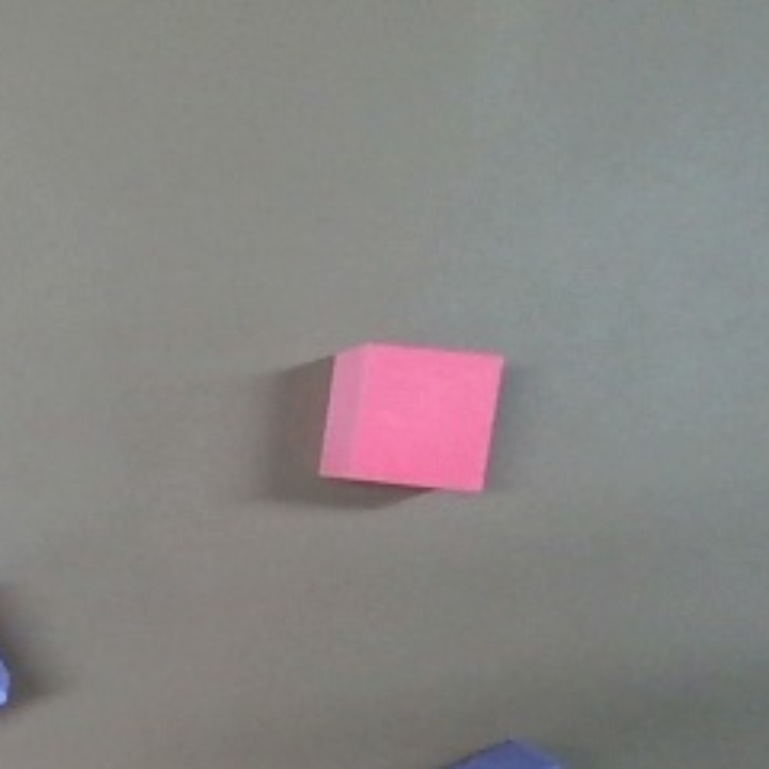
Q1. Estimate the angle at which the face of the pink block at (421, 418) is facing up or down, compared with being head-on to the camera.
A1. 2° up

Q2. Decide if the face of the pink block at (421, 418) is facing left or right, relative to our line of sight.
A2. right

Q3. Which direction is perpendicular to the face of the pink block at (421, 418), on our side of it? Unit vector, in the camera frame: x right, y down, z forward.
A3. [0.24, -0.06, -0.97]

